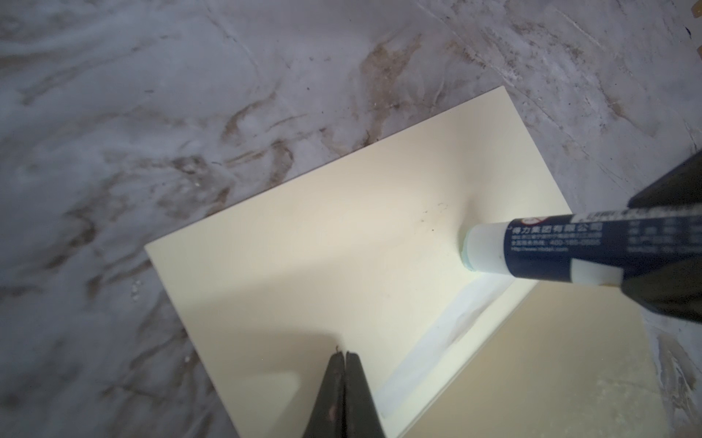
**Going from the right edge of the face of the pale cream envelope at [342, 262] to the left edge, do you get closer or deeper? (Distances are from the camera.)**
closer

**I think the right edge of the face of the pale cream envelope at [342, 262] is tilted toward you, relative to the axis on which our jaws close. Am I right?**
no

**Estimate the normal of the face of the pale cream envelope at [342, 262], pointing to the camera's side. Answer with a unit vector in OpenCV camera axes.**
(0.34, -0.24, -0.91)

